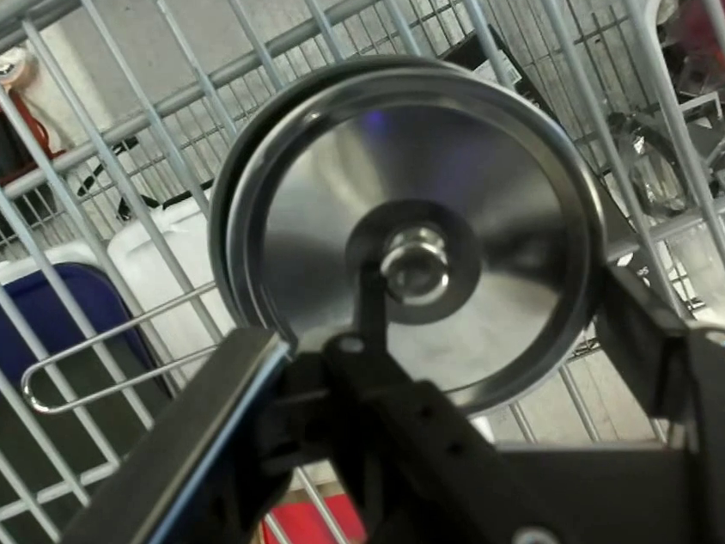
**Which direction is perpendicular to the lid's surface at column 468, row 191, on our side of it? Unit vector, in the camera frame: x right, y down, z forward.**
x=-0.11, y=0.35, z=-0.93

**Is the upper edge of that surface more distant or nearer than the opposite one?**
nearer

